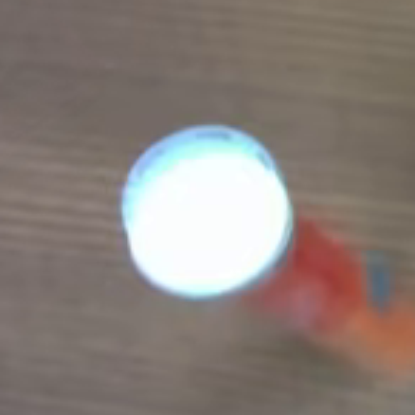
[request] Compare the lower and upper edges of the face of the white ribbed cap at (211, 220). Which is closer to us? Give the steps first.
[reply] Normal (right, down, forward): x=-0.36, y=-0.28, z=-0.89
Result: lower
